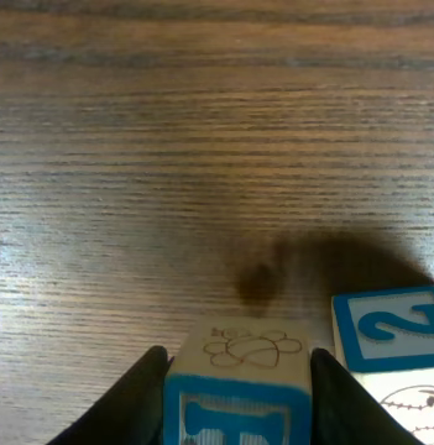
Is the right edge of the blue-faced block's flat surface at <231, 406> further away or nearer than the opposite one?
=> Nearer.
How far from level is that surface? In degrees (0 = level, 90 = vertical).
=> 15°.
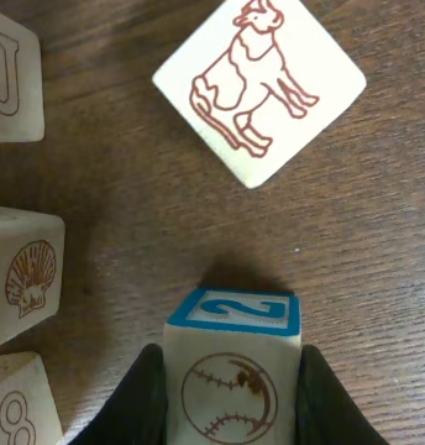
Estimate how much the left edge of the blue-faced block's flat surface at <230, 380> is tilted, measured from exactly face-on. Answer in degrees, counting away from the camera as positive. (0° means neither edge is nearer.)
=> 6
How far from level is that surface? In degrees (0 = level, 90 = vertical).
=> 5°.
